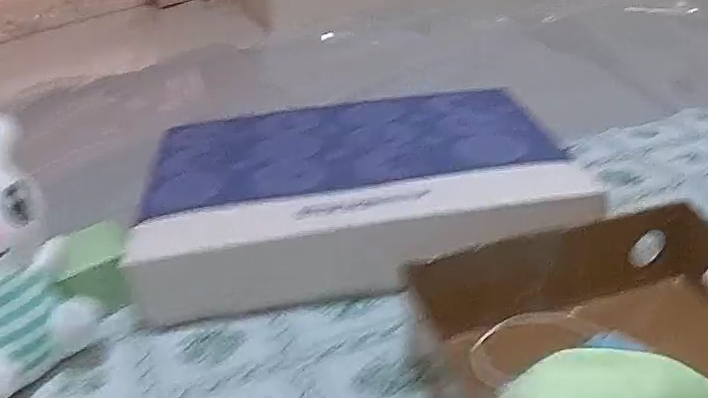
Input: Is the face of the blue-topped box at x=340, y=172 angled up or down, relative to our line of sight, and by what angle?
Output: up by 66°
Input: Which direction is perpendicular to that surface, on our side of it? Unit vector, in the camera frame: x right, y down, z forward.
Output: (-0.09, -0.89, -0.44)
